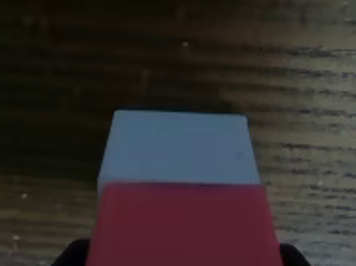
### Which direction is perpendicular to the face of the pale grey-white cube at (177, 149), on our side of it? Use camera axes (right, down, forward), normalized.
[0.04, -0.90, -0.44]

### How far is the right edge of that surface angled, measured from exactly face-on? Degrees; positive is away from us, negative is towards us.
5

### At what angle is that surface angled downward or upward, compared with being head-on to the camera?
upward by 63°

